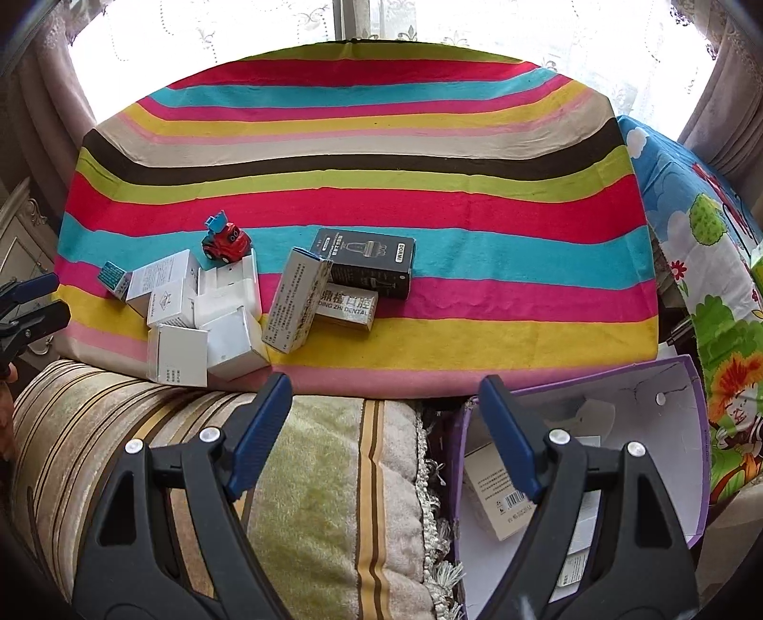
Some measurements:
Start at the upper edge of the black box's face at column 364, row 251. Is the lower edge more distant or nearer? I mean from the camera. nearer
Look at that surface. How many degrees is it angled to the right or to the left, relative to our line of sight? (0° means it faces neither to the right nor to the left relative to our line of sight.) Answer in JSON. {"direction": "left", "degrees": 5}
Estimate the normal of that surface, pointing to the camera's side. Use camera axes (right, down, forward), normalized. (-0.02, -0.49, -0.87)
